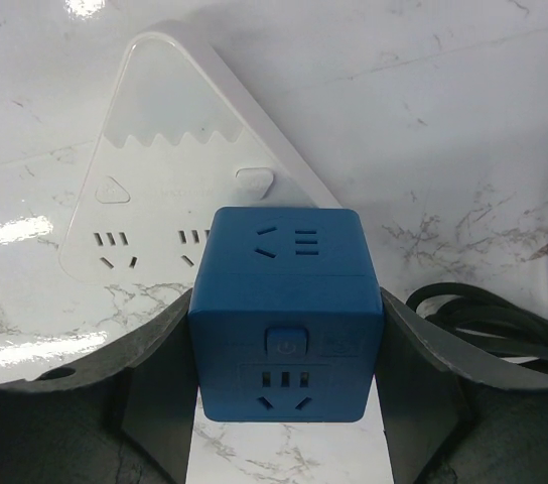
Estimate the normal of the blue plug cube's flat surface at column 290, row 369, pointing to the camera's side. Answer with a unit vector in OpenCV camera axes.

[-0.02, 0.55, -0.83]

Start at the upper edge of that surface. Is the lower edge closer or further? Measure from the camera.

Further.

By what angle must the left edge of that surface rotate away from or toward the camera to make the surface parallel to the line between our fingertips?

Turn it 1° away from the camera.

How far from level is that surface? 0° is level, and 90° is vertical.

12°.

